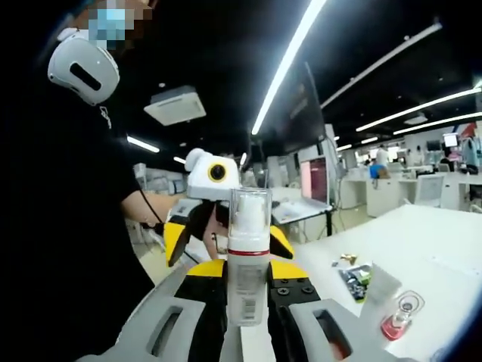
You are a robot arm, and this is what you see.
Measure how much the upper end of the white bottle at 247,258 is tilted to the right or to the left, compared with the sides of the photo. right by 1°
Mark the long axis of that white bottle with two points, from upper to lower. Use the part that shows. 249,188 and 246,326
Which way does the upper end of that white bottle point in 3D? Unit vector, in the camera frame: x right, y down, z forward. x=0.03, y=-0.99, z=0.15
